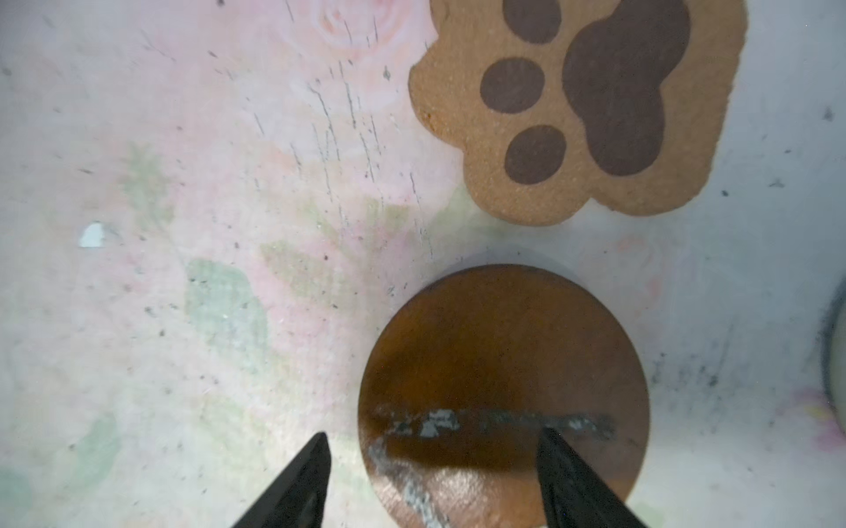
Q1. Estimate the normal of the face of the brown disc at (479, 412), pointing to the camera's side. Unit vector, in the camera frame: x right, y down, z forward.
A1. (-0.04, -0.05, -1.00)

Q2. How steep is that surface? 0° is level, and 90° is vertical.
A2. 2 degrees.

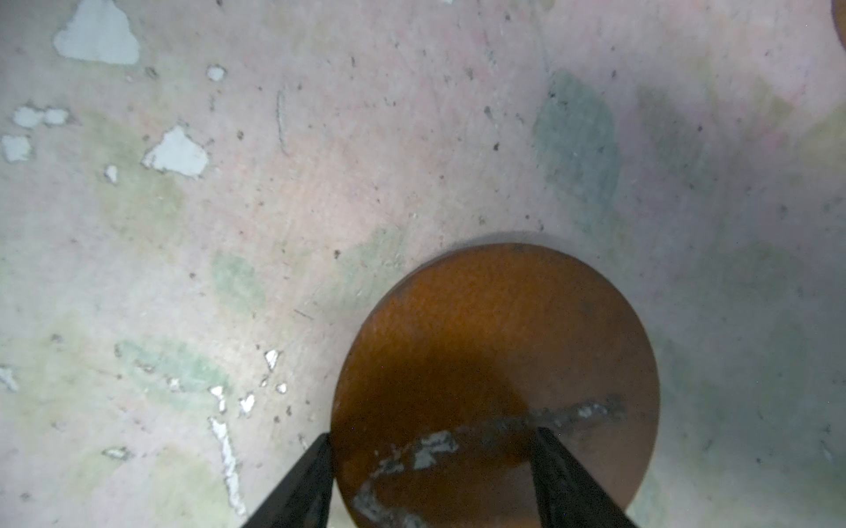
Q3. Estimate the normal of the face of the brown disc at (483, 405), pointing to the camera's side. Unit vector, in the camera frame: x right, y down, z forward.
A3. (0.12, 0.08, -0.99)

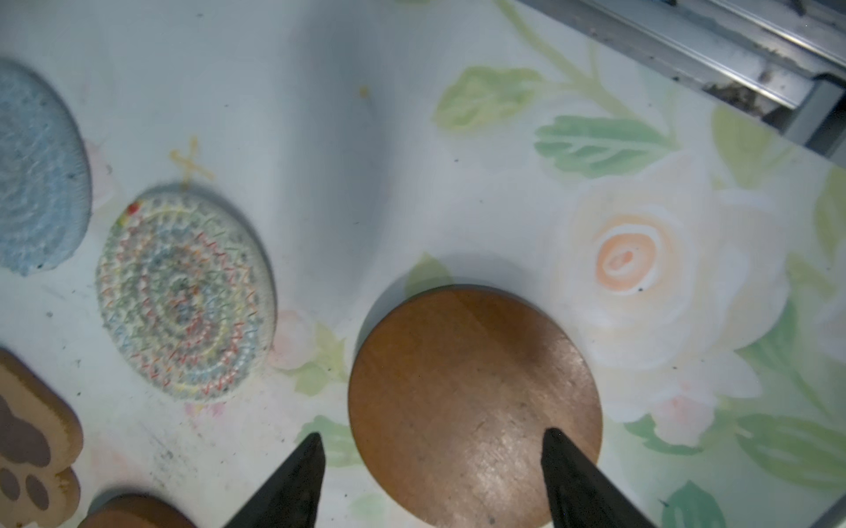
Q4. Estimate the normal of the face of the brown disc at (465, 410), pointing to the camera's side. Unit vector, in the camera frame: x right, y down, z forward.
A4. (-0.20, 0.13, -0.97)

